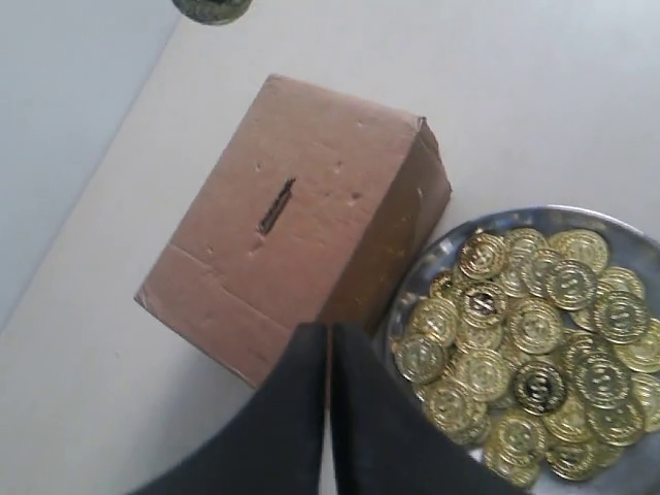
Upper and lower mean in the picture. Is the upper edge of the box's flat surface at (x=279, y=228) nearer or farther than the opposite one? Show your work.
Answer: Normal (right, down, forward): x=-0.38, y=-0.31, z=-0.87
Result: farther
